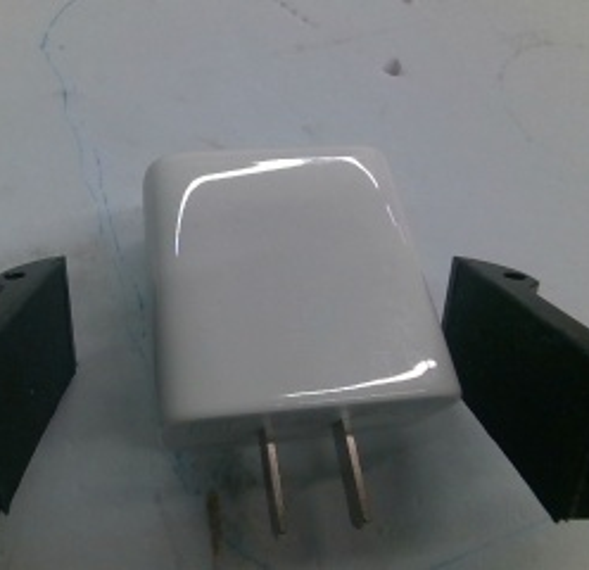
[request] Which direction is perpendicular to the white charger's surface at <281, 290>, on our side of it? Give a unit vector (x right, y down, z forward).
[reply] x=0.18, y=-0.45, z=-0.88
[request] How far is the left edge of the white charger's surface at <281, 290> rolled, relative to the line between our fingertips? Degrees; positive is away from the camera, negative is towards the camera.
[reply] -2
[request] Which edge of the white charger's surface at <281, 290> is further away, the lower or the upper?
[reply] the upper edge
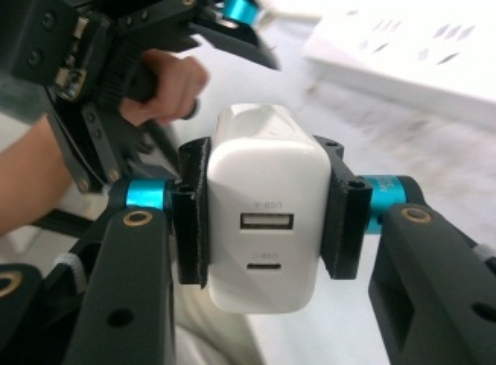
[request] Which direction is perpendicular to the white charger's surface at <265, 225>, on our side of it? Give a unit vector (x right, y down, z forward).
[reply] x=0.04, y=0.34, z=-0.94
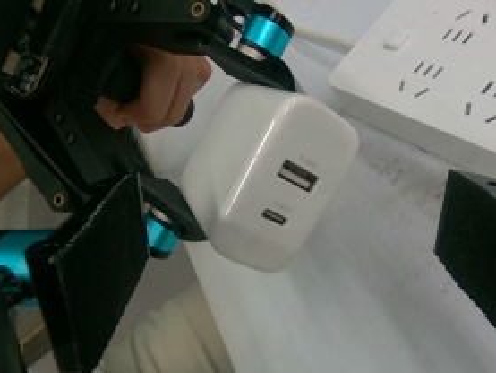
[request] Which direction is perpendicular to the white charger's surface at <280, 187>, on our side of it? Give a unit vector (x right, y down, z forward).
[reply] x=0.09, y=0.24, z=-0.97
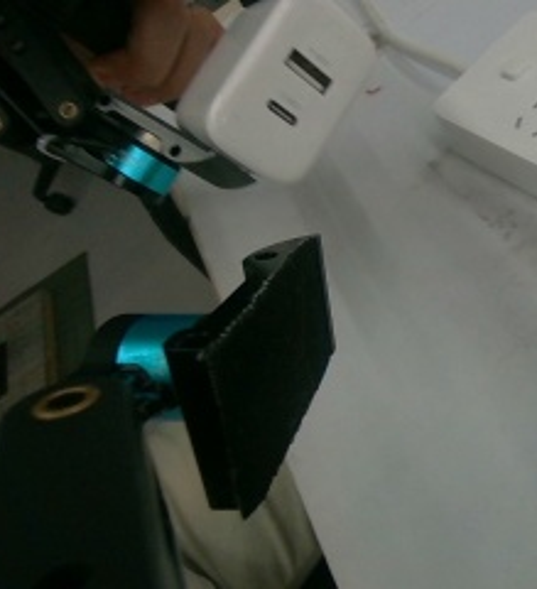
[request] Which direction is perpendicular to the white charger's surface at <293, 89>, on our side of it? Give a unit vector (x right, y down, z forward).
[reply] x=0.09, y=0.23, z=-0.97
